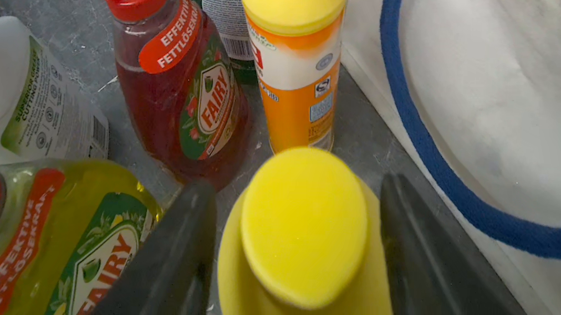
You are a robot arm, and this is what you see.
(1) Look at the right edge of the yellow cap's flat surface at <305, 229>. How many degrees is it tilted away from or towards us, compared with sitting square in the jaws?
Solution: 3 deg towards
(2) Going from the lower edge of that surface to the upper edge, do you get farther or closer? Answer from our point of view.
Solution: farther
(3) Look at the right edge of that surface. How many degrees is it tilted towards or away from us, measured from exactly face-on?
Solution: 2 deg towards
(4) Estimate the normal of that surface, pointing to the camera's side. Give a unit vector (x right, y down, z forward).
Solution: [-0.08, -0.41, -0.91]
